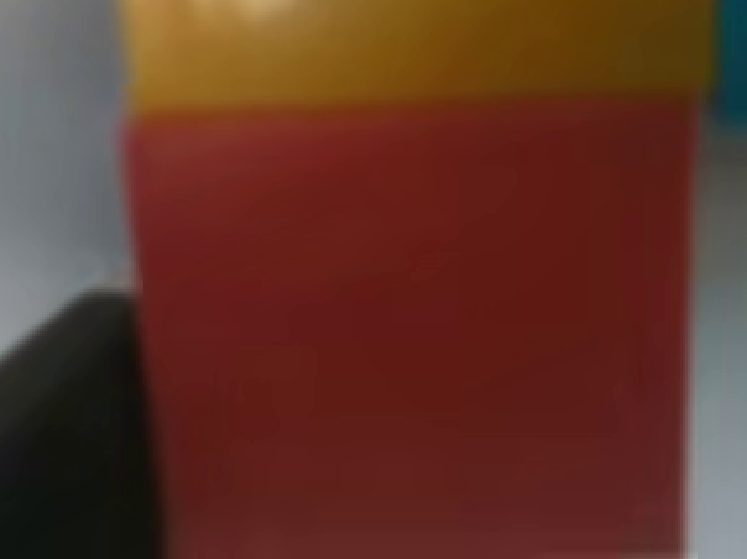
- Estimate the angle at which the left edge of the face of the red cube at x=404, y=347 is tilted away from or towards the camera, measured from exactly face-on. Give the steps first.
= Normal (right, down, forward): (-0.06, 0.43, -0.90)
Result: 3° away
